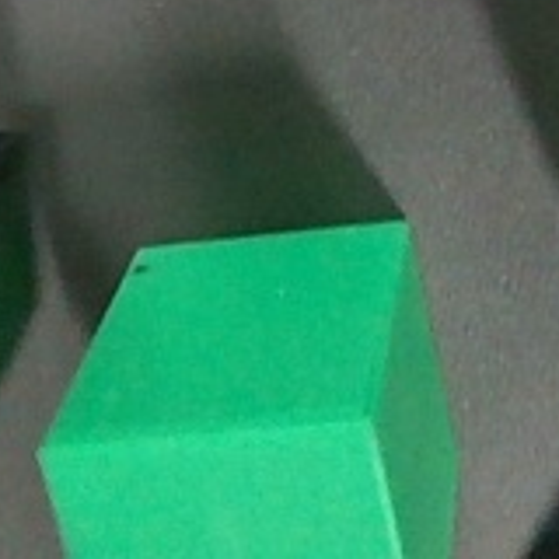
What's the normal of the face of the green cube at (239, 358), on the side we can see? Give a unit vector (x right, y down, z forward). x=-0.19, y=-0.83, z=-0.52
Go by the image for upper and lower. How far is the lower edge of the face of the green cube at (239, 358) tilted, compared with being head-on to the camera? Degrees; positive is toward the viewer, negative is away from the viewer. 55
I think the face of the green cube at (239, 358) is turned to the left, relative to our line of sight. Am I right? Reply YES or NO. YES
